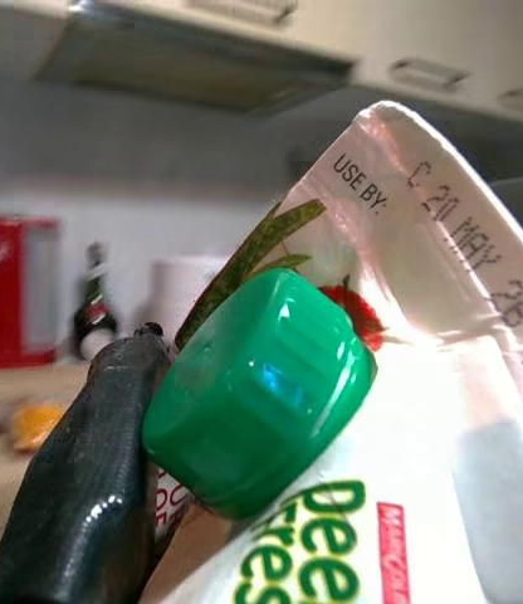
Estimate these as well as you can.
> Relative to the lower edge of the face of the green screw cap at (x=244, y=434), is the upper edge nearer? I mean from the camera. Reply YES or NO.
YES
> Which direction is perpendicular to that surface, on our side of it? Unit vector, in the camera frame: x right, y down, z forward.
x=0.07, y=0.17, z=-0.98
